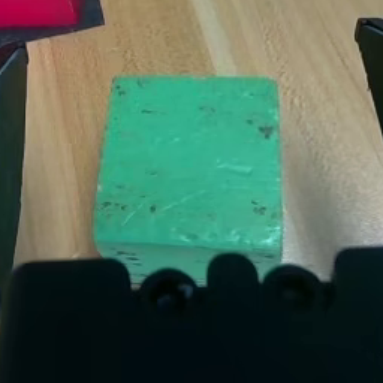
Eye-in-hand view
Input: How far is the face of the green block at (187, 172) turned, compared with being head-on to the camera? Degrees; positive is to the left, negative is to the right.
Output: 4
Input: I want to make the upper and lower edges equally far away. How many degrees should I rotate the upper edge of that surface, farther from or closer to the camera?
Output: Turn it closer to the camera by 22°
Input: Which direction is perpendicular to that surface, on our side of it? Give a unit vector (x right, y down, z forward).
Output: [-0.06, -0.35, -0.93]
